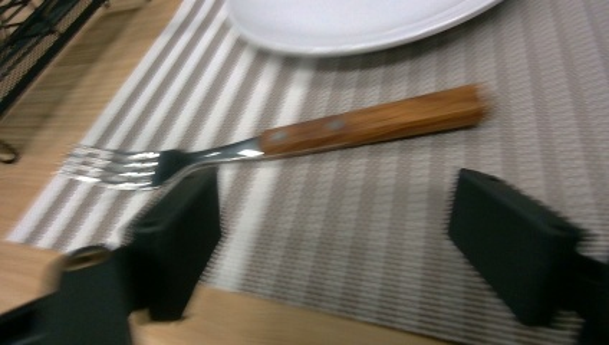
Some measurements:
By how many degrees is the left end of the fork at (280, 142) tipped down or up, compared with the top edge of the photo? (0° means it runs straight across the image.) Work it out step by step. Ends: left (63, 186); right (484, 102)
Result: 11° down
